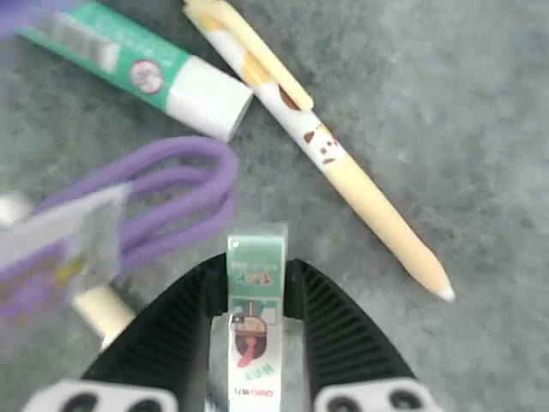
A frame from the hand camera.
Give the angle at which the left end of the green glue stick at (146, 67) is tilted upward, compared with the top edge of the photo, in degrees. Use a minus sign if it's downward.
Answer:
28
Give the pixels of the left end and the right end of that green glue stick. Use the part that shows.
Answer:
(27, 4) and (242, 120)
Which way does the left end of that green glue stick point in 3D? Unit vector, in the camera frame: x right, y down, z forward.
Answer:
(-0.88, -0.45, -0.13)
